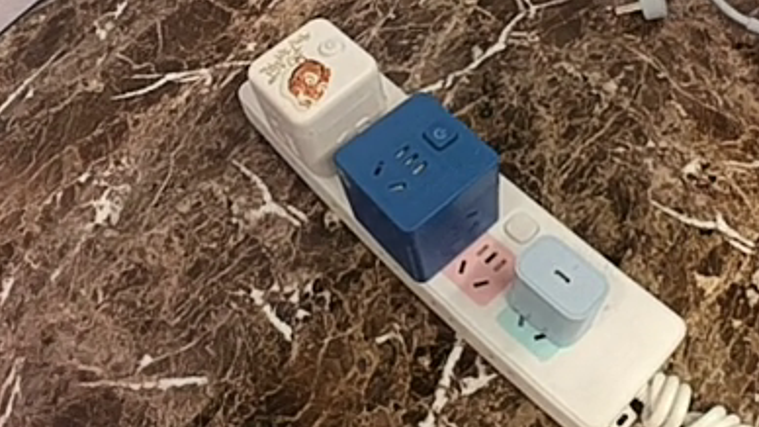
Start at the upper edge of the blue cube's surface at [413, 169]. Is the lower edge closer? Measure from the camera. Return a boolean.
true
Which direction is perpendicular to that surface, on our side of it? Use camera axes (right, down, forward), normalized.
[-0.17, -0.47, -0.87]
